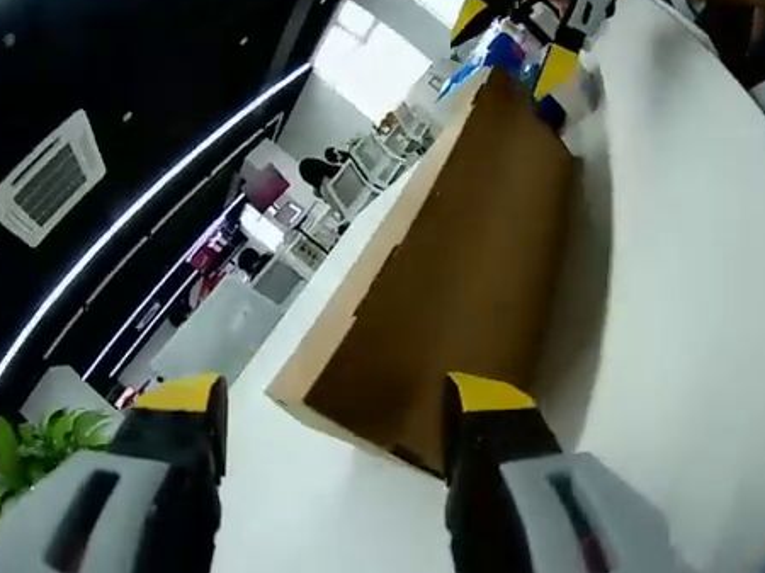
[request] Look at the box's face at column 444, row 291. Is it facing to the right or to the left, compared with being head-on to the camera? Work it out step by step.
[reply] Normal (right, down, forward): (0.52, -0.16, -0.84)
Result: right
